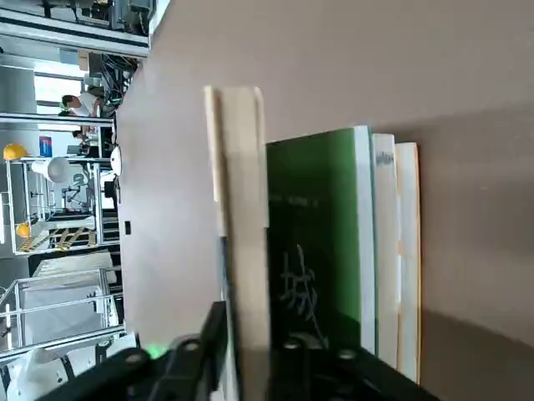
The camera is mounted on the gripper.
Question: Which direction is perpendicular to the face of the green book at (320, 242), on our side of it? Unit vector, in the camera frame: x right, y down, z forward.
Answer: (-0.88, 0.06, -0.47)

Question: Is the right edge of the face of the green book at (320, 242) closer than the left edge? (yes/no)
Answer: Yes.

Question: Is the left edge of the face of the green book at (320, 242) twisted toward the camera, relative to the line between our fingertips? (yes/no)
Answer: No.

